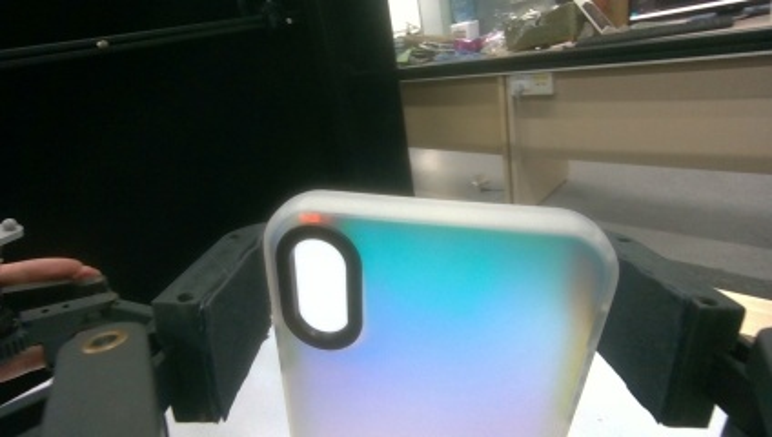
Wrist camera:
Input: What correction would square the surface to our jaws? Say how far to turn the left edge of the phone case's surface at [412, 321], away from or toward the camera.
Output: turn it 6° toward the camera
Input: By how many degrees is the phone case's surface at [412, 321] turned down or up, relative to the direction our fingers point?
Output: 4° down
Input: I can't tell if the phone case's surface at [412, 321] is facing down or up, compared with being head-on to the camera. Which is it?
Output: down
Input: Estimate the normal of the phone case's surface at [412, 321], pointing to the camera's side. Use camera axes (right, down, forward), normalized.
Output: [-0.09, 0.35, -0.93]
